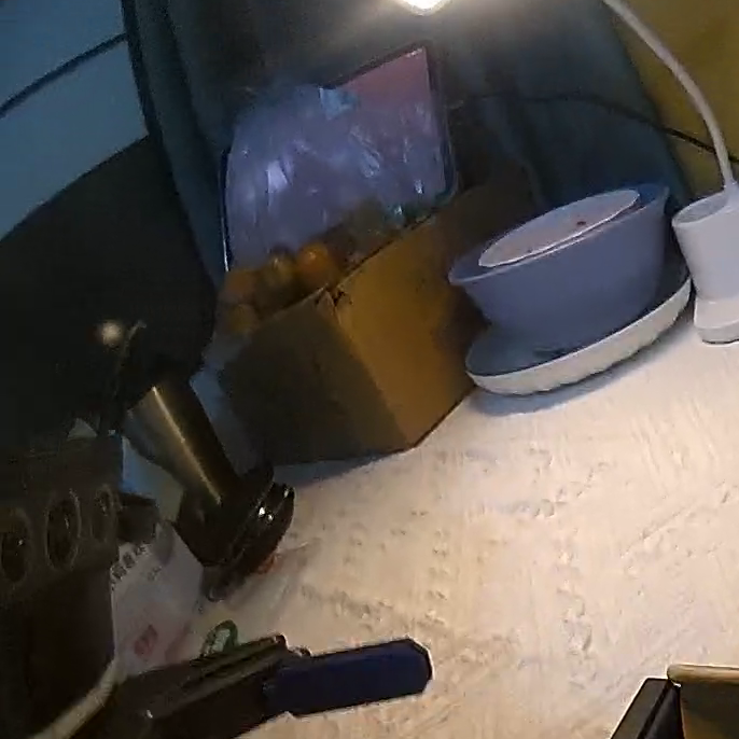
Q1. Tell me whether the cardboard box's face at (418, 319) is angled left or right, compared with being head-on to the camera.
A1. right

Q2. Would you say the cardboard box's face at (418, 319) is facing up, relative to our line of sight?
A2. yes

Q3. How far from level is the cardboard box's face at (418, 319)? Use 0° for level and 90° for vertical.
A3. 88 deg

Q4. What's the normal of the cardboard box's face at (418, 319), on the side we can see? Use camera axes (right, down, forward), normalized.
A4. x=0.56, y=-0.13, z=-0.82

